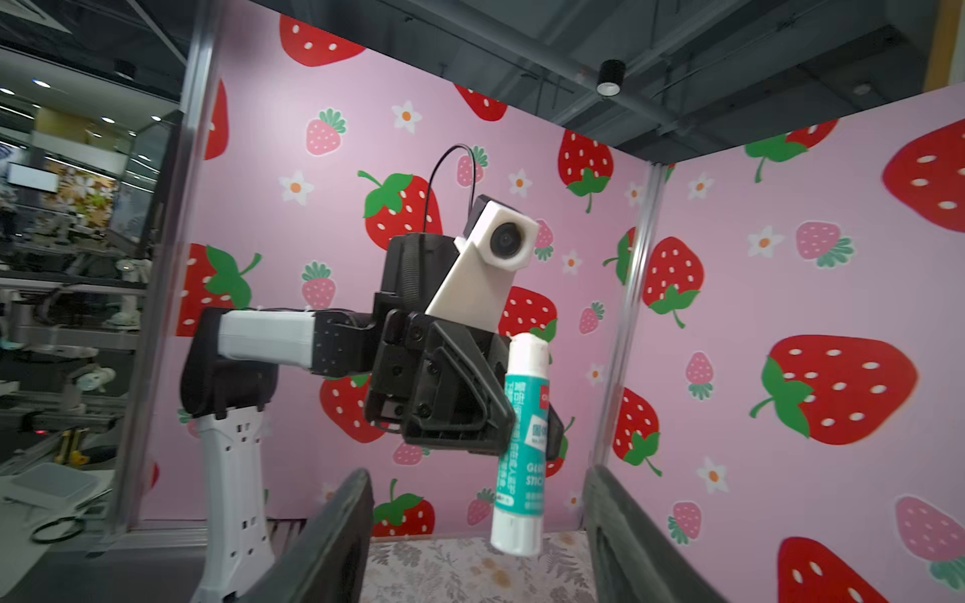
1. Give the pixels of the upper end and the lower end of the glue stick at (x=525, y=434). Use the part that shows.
(x=533, y=334) and (x=516, y=555)
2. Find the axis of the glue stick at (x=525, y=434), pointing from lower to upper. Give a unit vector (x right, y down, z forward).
x=0.13, y=-0.95, z=0.29
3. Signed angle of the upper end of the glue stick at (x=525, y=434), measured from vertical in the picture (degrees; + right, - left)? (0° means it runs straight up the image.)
5
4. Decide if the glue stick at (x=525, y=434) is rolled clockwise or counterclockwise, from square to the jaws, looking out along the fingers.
Clockwise.
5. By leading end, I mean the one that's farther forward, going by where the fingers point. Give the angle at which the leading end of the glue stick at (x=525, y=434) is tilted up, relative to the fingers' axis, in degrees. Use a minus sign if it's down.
46
